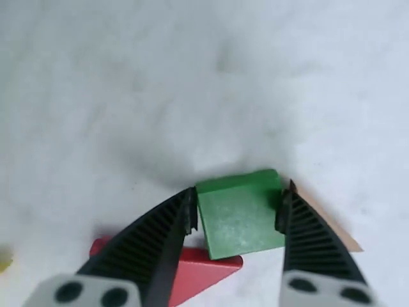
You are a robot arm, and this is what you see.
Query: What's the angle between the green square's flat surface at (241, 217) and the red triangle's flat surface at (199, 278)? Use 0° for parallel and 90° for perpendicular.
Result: 6 deg
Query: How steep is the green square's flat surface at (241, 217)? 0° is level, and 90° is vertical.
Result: 4 deg
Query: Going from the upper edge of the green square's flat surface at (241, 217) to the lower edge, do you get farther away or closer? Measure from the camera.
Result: farther away
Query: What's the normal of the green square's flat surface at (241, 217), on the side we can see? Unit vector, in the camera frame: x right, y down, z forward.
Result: [0.03, 0.28, -0.96]
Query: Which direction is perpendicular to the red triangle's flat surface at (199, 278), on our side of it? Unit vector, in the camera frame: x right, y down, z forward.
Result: [0.01, 0.38, -0.93]
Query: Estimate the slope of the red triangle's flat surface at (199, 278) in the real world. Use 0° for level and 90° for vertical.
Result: 2 deg
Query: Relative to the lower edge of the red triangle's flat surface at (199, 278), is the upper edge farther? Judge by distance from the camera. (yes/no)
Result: no
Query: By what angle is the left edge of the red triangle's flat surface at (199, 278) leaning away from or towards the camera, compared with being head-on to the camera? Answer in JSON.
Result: {"direction": "none", "degrees": 0}
